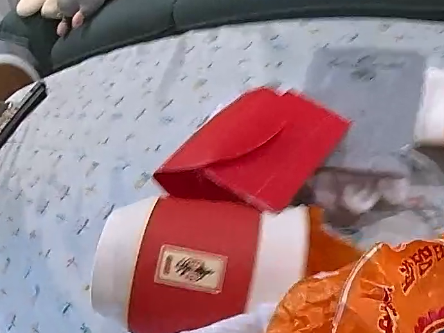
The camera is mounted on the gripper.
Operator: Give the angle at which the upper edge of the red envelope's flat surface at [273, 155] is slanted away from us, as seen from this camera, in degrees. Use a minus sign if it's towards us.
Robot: 44
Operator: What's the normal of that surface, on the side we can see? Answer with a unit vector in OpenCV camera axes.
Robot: x=0.15, y=-0.66, z=-0.74
